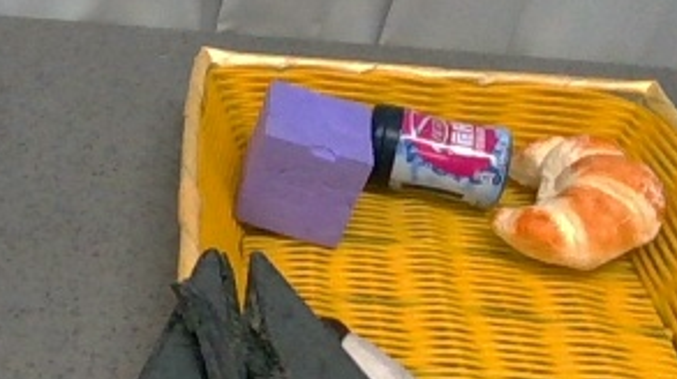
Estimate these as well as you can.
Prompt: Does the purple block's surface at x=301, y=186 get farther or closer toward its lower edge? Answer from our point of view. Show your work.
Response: Normal (right, down, forward): (-0.01, 0.61, -0.79)
Result: farther

